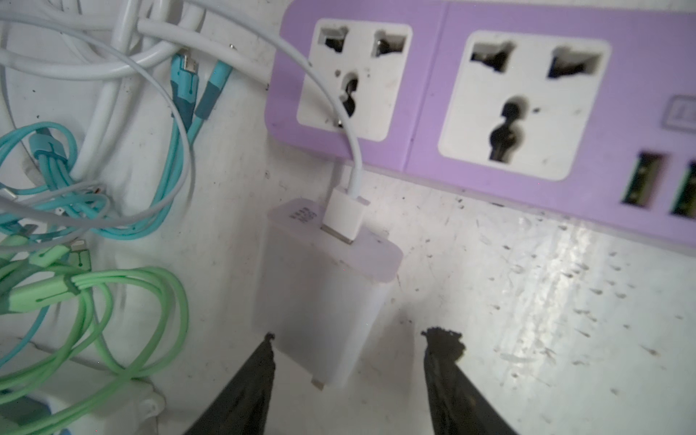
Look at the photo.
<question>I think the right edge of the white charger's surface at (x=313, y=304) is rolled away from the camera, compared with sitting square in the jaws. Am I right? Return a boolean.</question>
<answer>false</answer>
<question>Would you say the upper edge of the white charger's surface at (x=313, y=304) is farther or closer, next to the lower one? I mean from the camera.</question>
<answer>closer</answer>
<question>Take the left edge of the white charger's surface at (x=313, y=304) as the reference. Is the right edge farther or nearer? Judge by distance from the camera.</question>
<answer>nearer</answer>
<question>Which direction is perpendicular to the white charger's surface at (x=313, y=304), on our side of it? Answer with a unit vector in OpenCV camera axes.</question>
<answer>[-0.37, 0.25, -0.90]</answer>
